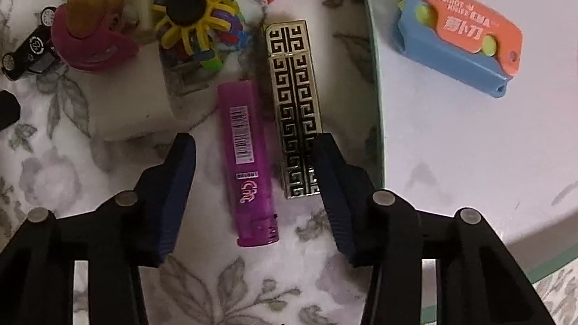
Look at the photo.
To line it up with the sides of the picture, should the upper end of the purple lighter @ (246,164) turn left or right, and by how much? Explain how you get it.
Ends: upper (237,81); lower (257,246)
Result: turn it 7° right
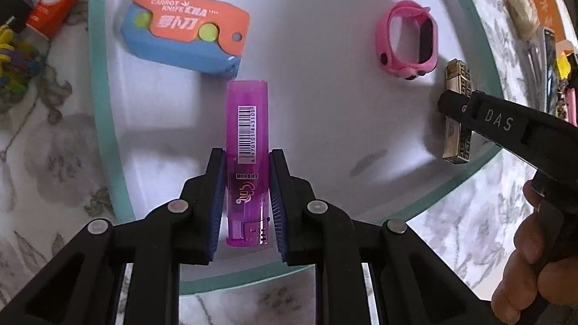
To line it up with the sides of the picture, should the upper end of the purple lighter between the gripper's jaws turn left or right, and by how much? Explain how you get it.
Ends: upper (247,80); lower (247,246)
Result: 0°
